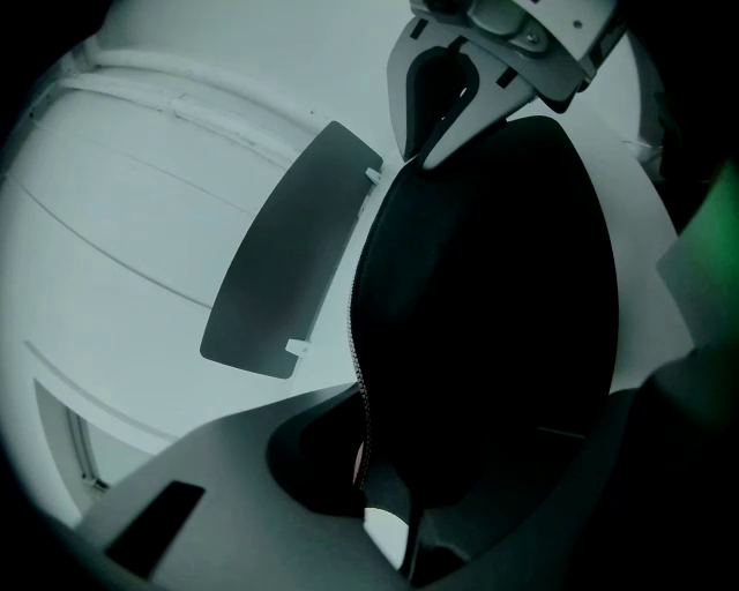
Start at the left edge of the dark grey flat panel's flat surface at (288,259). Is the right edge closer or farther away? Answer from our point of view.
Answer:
Farther away.
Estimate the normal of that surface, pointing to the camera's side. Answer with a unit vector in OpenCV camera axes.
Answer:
x=0.58, y=0.03, z=-0.81
